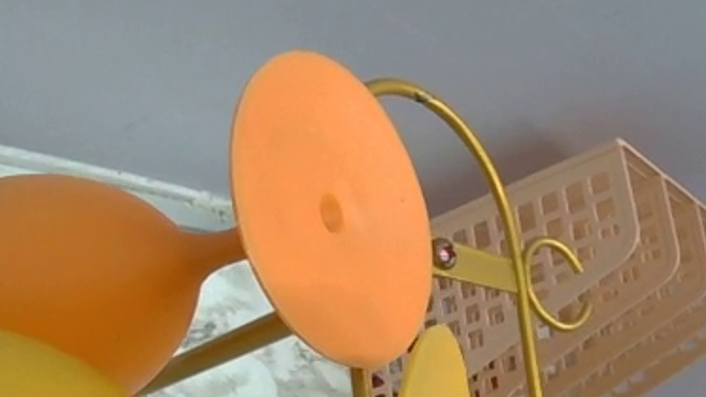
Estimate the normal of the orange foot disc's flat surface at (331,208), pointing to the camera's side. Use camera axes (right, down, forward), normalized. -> x=0.78, y=-0.32, z=-0.54
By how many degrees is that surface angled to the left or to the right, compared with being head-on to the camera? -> Right by 54 deg
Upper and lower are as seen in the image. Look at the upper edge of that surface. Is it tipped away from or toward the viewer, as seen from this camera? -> Away
